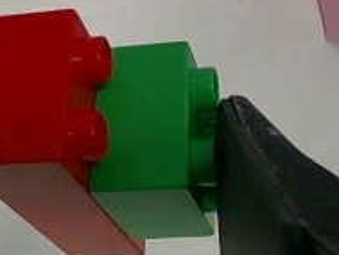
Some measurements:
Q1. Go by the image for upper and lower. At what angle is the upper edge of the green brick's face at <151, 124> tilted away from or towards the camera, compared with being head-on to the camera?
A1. 22 deg away

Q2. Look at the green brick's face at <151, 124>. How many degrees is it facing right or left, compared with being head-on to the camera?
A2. 9 deg left

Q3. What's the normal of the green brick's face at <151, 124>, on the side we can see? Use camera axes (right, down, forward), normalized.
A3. x=-0.13, y=-0.36, z=-0.92

